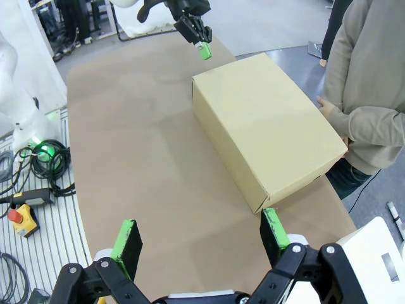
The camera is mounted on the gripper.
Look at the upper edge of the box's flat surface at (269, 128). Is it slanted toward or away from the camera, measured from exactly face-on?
away
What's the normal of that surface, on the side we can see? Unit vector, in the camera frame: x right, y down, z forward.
x=-0.06, y=-0.50, z=-0.87
